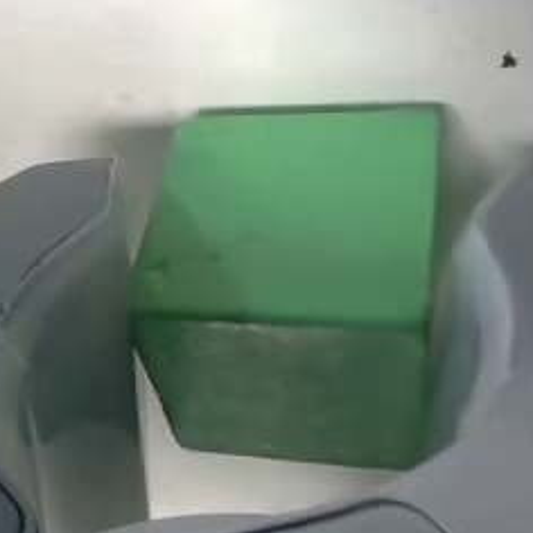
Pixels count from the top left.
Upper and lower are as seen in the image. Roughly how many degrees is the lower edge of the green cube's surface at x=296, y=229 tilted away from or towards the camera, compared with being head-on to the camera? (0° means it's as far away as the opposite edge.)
Towards by 43°
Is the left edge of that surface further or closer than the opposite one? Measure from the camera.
Further
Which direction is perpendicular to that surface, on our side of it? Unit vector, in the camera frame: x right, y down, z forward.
[-0.15, -0.65, -0.75]
